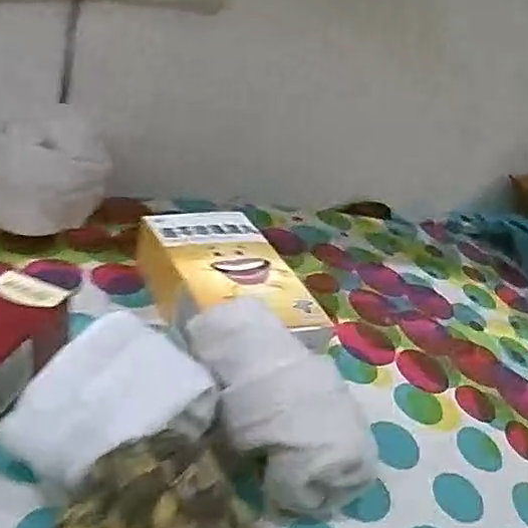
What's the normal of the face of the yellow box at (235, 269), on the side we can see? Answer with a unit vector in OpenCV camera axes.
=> [0.24, -0.82, -0.52]
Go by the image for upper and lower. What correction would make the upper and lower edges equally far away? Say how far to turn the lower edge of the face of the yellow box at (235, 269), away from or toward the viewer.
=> Turn it 57 degrees away from the viewer.
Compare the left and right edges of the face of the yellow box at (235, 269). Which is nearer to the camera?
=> The left edge.
